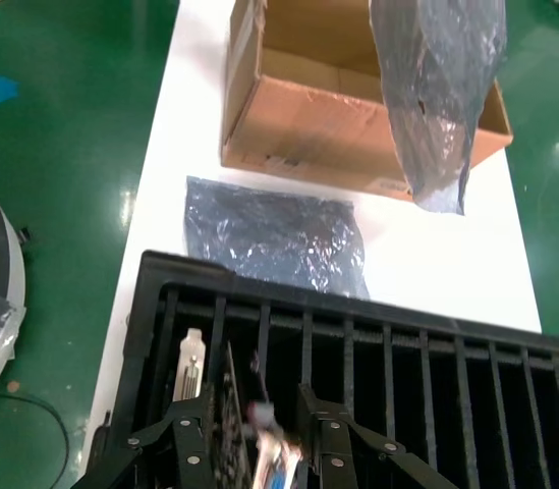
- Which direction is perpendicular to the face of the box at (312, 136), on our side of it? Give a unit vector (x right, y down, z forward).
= (-0.01, 0.93, -0.37)
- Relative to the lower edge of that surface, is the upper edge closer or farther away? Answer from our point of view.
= Closer
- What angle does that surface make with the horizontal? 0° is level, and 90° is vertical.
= 88°
